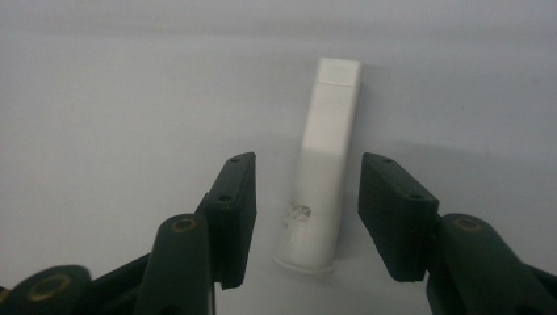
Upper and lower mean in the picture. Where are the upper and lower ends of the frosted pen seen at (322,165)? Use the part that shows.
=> (340,59) and (303,272)
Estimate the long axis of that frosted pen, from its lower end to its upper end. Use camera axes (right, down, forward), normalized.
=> x=0.19, y=-0.98, z=0.10
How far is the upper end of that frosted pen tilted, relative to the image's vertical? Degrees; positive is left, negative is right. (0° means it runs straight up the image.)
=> -10
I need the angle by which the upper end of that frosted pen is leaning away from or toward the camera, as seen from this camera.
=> away by 6 deg
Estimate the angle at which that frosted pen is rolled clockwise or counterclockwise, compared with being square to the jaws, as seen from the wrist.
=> clockwise by 11 deg
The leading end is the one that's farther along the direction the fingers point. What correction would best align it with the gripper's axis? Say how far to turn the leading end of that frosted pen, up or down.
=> turn it down by 66 deg
